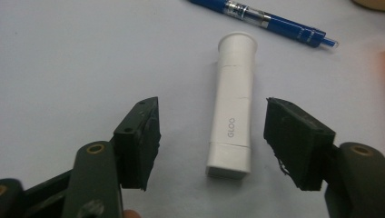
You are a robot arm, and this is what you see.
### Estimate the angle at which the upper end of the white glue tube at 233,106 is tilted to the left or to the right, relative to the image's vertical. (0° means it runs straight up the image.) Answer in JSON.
{"direction": "right", "degrees": 6}

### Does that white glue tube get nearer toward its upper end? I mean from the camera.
No.

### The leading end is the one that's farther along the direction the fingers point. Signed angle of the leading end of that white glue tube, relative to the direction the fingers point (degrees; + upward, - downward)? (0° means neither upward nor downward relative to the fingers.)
42

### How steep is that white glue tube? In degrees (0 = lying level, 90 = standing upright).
1°.

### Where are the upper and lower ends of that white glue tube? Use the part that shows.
240,32 and 226,178

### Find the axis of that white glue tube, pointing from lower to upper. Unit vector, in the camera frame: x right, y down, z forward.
[0.19, -0.84, 0.51]

